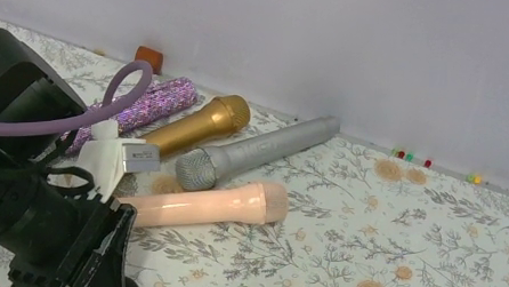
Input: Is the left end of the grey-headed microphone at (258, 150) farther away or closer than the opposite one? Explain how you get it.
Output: Ends: left (177, 177); right (340, 123)
Axis, right to left (right, down, forward): x=-0.77, y=0.25, z=-0.59
Result: Closer
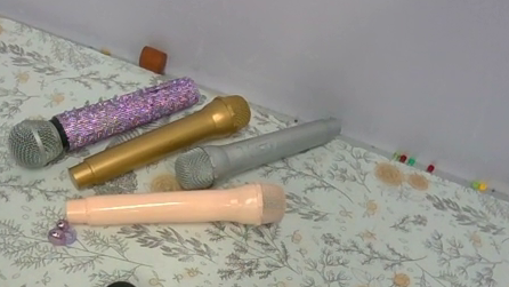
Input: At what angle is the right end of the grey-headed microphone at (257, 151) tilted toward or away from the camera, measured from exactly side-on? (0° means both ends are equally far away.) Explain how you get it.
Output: Ends: right (341, 125); left (176, 175)
Axis, left to right (right, down, forward): x=0.78, y=-0.22, z=0.59
Result: 37 deg away
